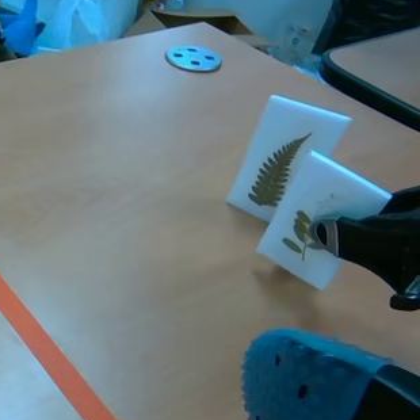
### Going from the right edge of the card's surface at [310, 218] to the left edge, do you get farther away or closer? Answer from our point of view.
Farther away

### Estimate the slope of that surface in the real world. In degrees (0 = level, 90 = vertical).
88 degrees

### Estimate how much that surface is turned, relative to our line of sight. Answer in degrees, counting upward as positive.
-22

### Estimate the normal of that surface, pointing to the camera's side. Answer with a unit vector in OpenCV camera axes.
x=-0.48, y=0.35, z=-0.81

